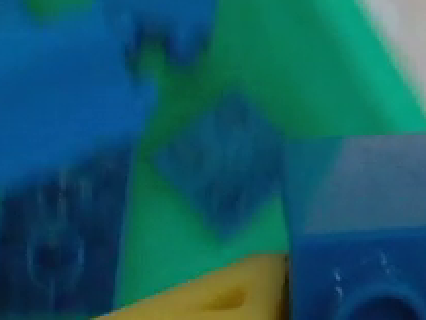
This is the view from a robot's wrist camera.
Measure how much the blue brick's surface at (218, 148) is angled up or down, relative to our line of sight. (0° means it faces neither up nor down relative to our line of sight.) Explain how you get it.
Normal (right, down, forward): [-0.03, -0.03, -1.00]
Result: 3 deg up
